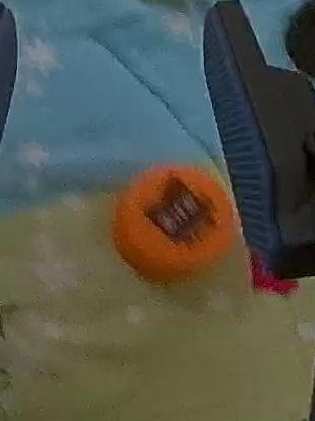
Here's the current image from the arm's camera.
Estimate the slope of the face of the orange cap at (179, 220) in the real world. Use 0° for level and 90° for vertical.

2°

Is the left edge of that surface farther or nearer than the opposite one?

nearer

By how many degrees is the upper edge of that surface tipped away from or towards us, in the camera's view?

15° away

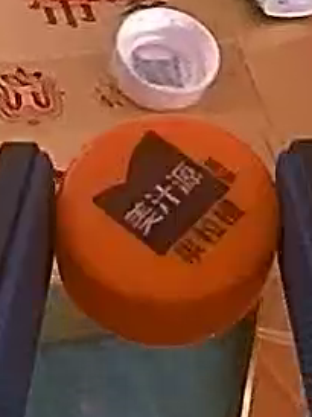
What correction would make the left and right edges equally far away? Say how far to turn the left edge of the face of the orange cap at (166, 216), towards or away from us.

turn it 1° away from us

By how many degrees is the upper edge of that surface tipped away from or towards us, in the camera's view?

27° away

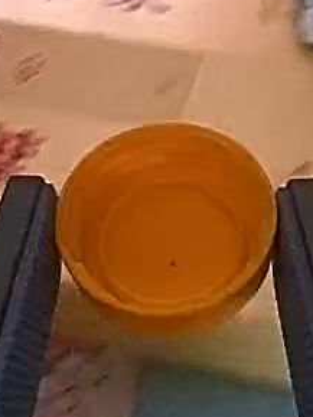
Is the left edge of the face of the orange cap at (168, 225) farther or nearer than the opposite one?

farther

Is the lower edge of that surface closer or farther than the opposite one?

closer

